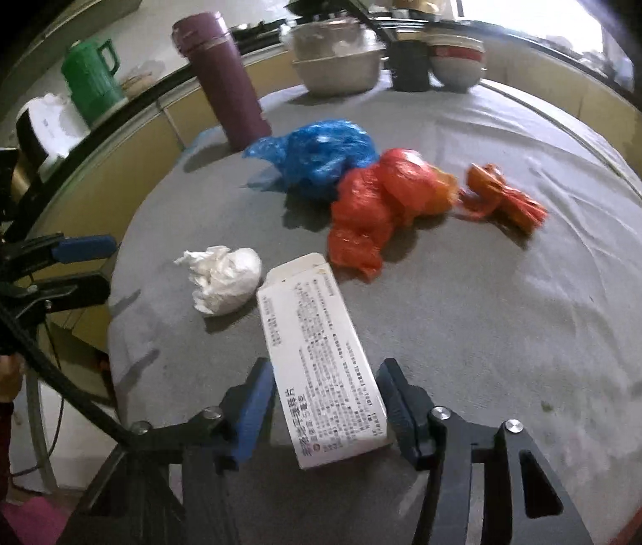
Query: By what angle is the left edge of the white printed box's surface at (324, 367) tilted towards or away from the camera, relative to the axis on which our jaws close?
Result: Away by 13°
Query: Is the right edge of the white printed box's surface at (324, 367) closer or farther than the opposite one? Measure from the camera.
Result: Closer
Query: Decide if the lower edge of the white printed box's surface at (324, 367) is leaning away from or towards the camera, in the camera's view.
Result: Towards
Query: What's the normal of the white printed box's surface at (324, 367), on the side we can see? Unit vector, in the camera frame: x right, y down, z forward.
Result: [-0.22, -0.66, -0.72]
